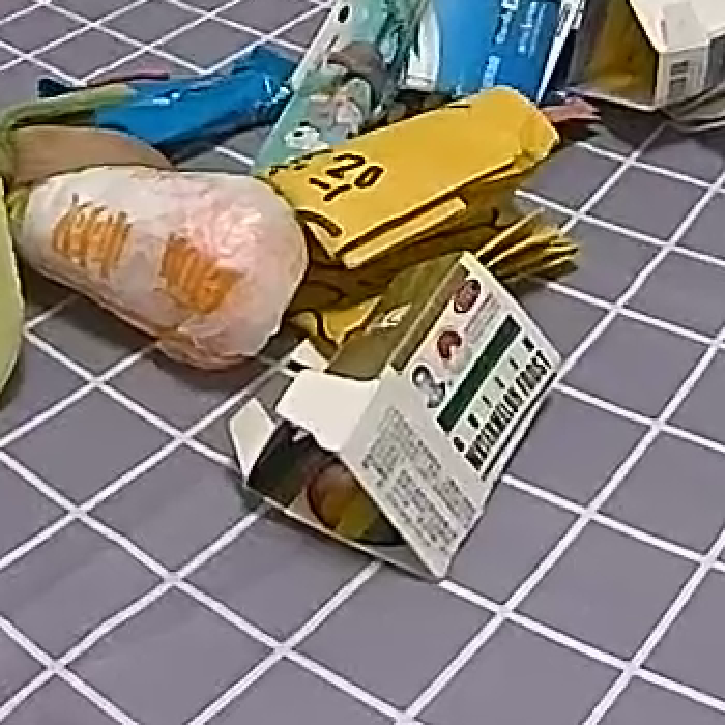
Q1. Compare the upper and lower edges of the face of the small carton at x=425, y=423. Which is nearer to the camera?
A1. Lower

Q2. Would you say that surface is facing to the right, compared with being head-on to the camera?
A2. Yes

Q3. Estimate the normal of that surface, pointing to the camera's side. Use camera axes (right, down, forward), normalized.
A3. x=0.71, y=-0.12, z=-0.69

